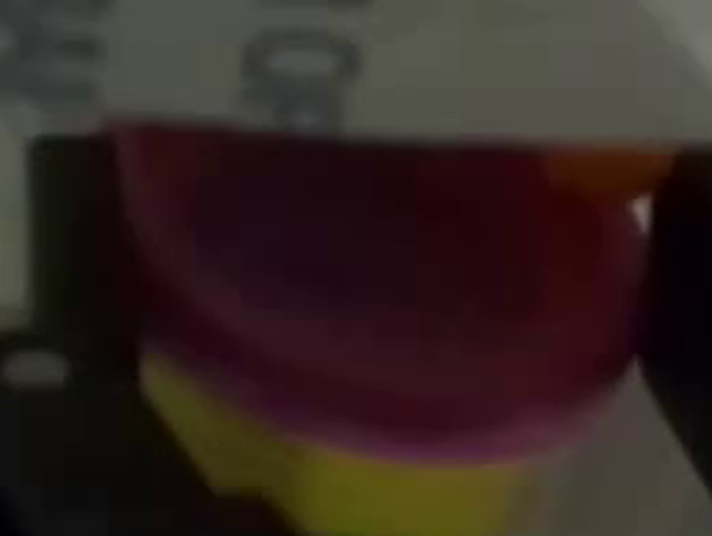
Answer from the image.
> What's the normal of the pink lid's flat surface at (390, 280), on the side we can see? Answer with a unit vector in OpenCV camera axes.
[0.30, -0.62, -0.73]
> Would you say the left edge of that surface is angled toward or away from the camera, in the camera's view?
Toward
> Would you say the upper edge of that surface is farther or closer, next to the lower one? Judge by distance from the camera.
Farther
